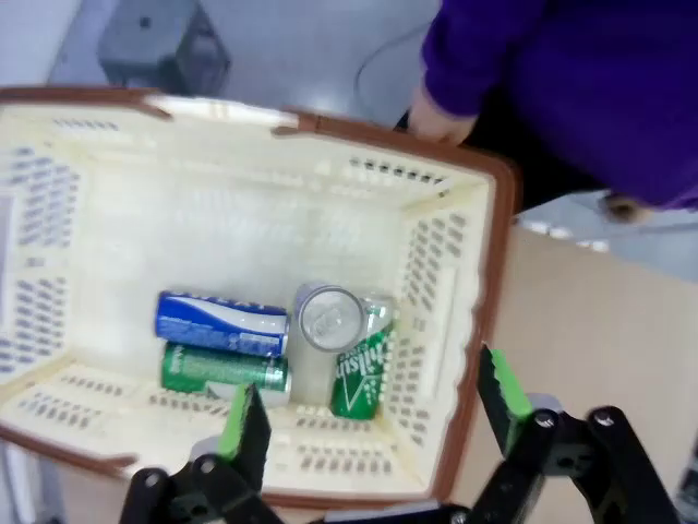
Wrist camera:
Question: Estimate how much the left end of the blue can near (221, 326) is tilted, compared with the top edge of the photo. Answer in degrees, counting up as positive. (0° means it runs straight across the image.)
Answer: 11

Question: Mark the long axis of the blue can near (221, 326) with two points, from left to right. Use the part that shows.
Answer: (155, 313) and (286, 338)

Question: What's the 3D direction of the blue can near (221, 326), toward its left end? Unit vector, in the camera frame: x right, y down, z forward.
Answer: [-0.97, -0.18, -0.16]

